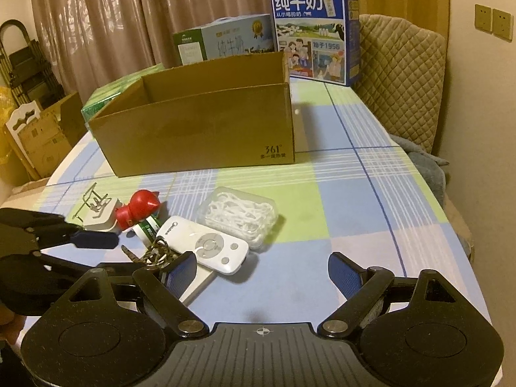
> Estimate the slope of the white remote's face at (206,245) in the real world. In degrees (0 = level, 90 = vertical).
4 degrees
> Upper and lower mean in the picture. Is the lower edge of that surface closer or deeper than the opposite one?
closer
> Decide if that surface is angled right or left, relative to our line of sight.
left
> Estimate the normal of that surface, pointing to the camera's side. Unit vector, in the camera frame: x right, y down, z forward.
(-0.18, -0.69, -0.70)
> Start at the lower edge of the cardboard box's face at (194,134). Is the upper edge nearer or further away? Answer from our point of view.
nearer
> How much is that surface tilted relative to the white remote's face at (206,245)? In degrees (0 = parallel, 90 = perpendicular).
89 degrees
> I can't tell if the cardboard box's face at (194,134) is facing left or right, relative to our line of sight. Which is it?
left
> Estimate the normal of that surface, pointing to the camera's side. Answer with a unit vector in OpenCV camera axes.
(-0.07, 0.72, -0.69)
